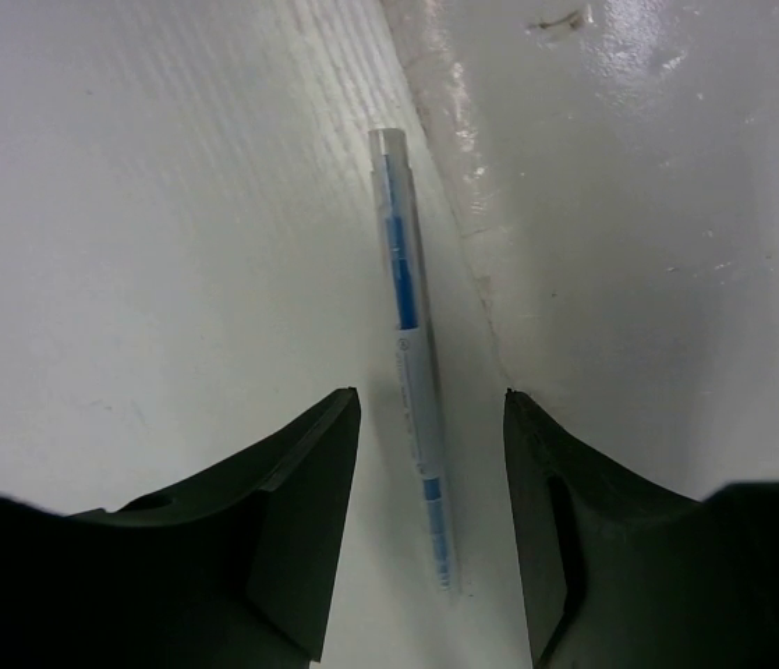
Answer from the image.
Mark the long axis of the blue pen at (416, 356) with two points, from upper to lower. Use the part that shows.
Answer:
(387, 129) and (446, 589)
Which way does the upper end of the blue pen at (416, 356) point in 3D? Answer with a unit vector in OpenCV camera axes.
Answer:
[-0.14, -0.95, -0.28]
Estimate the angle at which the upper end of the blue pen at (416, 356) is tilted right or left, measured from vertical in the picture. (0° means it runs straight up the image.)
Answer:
7° left
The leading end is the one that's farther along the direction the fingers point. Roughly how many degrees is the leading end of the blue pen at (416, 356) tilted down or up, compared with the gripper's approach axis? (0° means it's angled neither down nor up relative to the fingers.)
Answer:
57° up
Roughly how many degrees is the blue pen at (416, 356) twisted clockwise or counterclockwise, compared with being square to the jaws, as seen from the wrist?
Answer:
7° counterclockwise
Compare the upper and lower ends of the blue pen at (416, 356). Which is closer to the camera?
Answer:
the upper end
